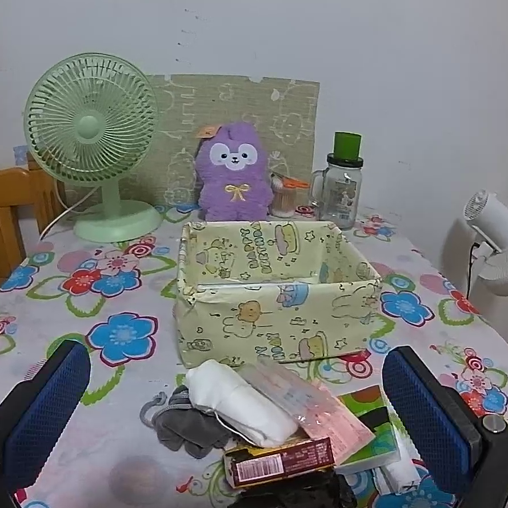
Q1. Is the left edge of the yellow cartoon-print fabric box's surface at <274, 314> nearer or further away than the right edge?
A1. nearer

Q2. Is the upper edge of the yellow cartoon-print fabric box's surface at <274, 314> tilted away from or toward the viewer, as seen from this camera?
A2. toward

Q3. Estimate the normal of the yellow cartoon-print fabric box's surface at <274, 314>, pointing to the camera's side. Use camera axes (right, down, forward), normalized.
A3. (0.18, 0.48, -0.86)

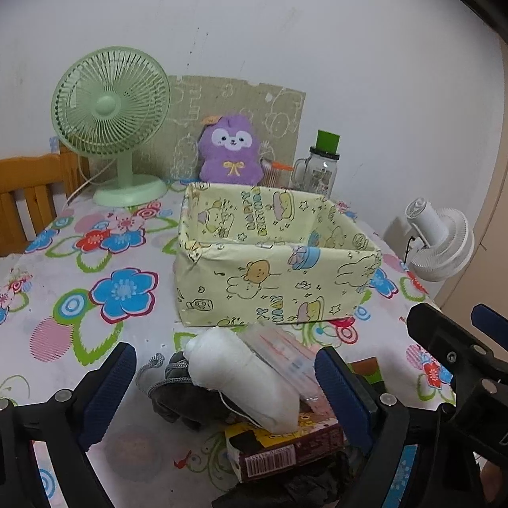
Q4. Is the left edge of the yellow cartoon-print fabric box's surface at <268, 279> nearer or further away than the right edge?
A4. nearer

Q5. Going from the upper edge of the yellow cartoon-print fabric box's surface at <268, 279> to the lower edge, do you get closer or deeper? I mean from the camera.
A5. deeper

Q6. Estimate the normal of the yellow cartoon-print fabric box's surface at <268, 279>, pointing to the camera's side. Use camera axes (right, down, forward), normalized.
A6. (0.22, 0.59, -0.78)

